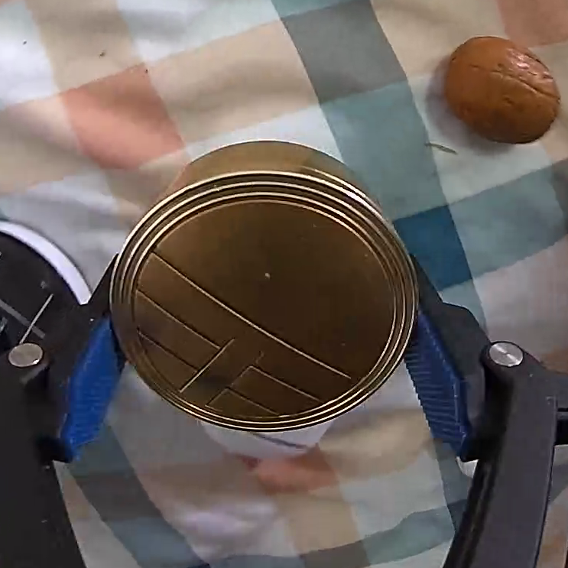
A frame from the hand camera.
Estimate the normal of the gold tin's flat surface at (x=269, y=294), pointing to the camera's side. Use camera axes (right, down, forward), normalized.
(0.04, 0.35, -0.94)
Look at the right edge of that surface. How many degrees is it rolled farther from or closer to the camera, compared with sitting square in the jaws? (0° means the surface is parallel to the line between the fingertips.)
closer to the camera by 1°
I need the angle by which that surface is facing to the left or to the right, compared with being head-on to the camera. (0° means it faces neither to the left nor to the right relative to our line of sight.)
to the right by 1°
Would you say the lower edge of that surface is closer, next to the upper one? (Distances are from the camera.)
no
